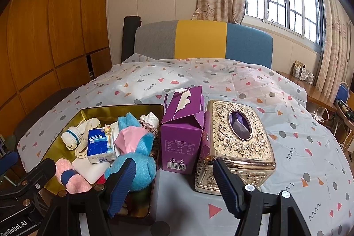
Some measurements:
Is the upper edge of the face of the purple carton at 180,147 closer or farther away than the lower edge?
Closer
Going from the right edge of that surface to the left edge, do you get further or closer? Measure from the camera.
Further
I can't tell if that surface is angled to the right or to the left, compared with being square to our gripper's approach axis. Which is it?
Left
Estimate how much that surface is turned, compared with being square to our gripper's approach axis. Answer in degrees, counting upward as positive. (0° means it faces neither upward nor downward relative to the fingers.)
-23
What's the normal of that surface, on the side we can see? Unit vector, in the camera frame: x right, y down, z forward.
[-0.13, 0.57, -0.81]
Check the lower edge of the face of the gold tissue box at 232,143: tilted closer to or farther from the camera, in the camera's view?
Closer
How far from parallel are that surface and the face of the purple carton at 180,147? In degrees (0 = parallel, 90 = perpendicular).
89 degrees
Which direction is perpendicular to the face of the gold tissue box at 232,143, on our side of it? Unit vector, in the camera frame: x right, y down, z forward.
[0.02, -0.80, -0.60]
